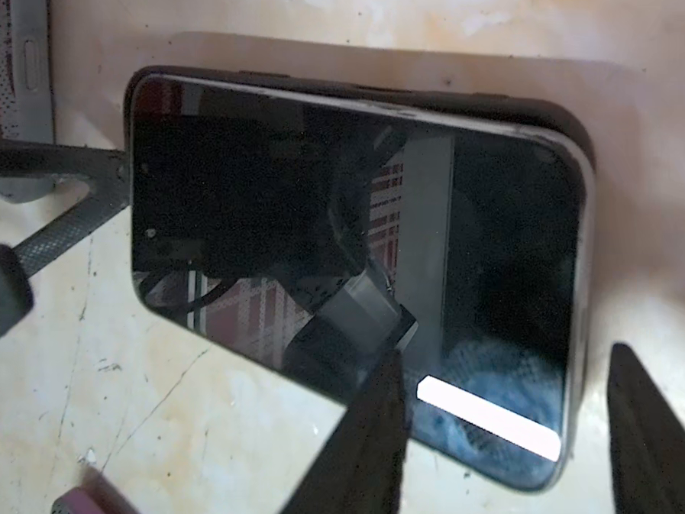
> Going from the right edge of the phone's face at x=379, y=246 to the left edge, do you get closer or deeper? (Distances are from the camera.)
Deeper.
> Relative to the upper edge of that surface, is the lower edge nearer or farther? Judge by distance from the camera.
Farther.
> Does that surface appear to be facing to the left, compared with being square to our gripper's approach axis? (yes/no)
Yes.
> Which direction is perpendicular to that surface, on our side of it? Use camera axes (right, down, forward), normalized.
(-0.64, 0.33, -0.70)
